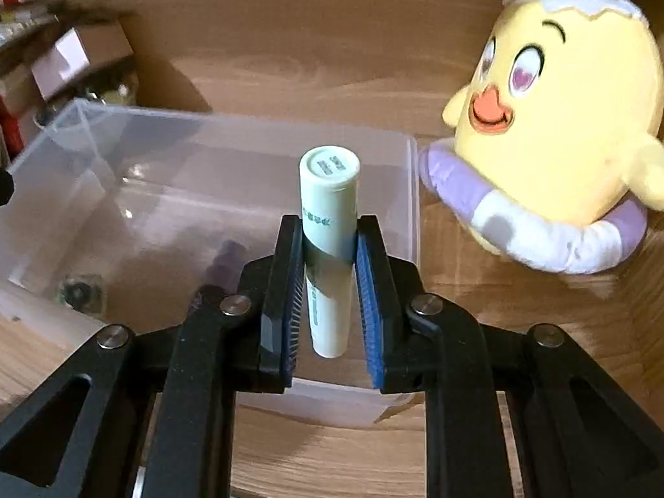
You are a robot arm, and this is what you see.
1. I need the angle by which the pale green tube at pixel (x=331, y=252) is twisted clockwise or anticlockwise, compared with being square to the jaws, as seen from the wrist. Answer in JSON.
{"direction": "anticlockwise", "degrees": 2}
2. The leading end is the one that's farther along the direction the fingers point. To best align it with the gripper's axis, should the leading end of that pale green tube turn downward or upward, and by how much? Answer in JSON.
{"turn": "up", "degrees": 74}
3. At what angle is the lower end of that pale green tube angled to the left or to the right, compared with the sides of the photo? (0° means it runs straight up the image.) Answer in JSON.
{"direction": "right", "degrees": 1}
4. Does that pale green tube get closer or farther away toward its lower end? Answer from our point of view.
Farther away
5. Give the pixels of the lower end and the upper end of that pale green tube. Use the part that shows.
(x=333, y=358) and (x=328, y=145)
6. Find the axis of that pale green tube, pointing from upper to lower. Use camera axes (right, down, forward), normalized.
[0.01, 0.68, 0.74]
